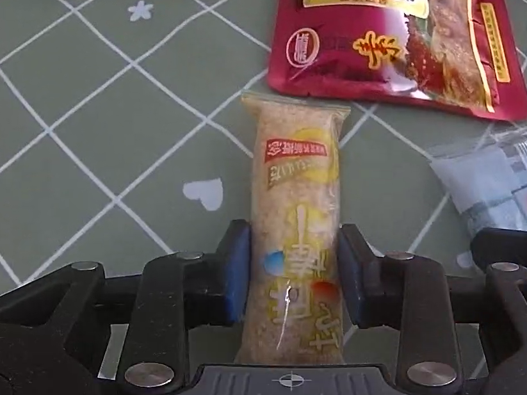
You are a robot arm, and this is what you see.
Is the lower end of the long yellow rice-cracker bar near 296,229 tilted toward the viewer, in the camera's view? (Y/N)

Y

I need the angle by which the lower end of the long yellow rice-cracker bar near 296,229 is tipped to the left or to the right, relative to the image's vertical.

2° left

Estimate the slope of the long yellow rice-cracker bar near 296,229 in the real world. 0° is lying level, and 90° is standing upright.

1°

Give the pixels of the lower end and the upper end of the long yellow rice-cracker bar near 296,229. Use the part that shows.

291,365 and 299,92

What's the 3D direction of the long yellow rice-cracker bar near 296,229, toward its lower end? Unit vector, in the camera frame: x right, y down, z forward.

(-0.06, 0.91, -0.41)

